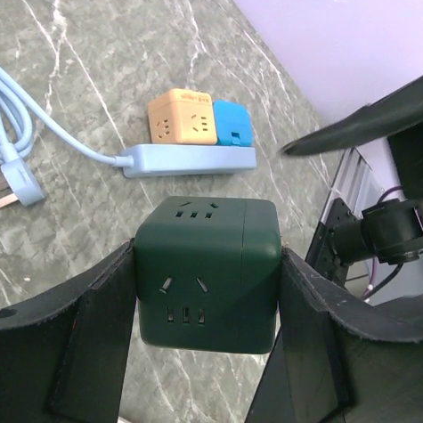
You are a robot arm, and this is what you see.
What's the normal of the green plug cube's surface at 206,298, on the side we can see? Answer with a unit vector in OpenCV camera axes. (-0.12, 0.29, -0.95)
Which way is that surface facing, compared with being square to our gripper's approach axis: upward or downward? Up
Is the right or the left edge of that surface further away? Left
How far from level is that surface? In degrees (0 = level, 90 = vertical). 59°
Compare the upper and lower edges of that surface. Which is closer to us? Upper
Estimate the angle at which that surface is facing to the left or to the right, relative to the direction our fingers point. 5° left
